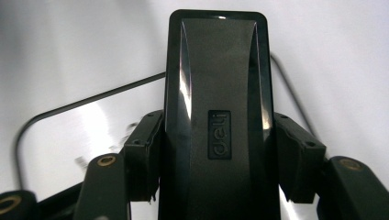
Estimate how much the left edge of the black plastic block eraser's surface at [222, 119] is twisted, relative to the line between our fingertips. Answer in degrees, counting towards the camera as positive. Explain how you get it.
Normal (right, down, forward): (-0.02, -0.19, -0.98)
Line between the fingertips: (1.00, 0.01, 0.01)
Result: -1
